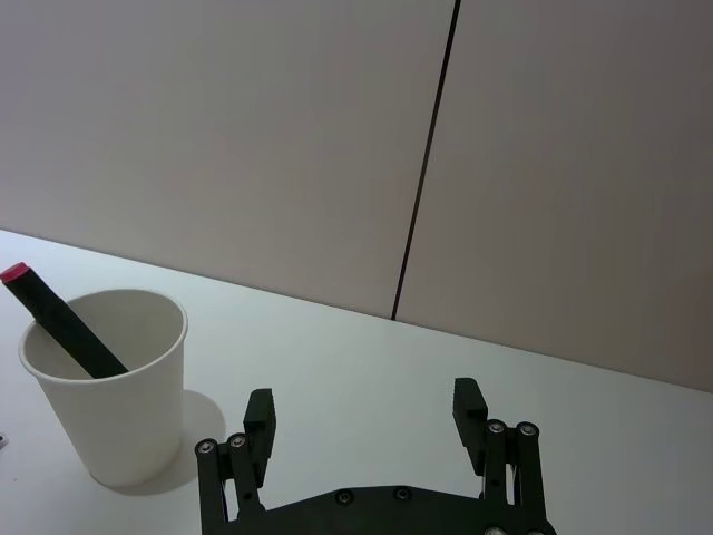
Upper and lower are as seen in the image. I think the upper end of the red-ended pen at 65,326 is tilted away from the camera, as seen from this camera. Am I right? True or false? False
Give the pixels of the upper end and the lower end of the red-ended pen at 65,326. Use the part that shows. 10,267 and 115,379
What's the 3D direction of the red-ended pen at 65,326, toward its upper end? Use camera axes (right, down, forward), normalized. (-0.39, -0.80, -0.46)
